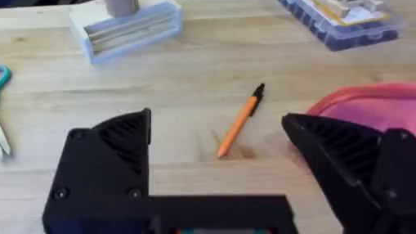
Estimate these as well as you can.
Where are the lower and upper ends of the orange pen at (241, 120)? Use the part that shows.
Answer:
(217, 156) and (265, 84)
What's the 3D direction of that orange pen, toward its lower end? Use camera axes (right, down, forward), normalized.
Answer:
[-0.49, 0.67, -0.56]
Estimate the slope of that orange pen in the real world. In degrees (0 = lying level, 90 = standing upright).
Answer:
1 deg
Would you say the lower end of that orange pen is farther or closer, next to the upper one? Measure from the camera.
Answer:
closer
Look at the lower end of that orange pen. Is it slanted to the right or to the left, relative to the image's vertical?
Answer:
left
